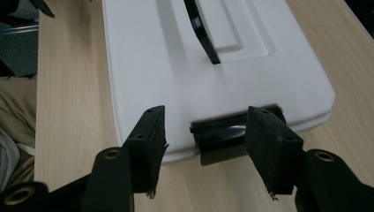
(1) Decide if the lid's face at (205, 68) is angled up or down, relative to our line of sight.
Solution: Up
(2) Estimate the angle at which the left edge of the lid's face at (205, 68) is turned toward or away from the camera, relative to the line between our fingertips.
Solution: Toward the camera by 1°
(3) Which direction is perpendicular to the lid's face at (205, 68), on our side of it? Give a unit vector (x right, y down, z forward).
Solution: [0.02, -0.38, -0.92]
